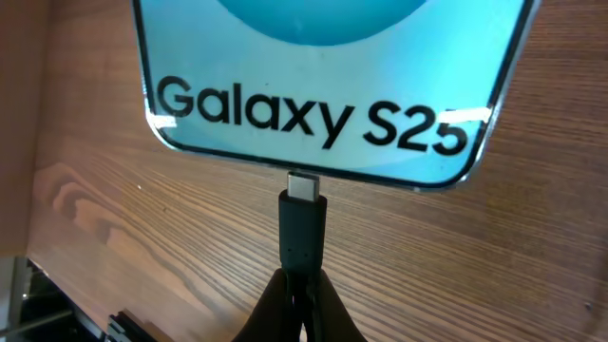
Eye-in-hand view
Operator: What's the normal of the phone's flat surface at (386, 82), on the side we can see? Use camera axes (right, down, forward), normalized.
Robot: x=-0.28, y=0.35, z=-0.89
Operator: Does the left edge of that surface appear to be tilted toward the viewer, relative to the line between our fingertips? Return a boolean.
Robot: false
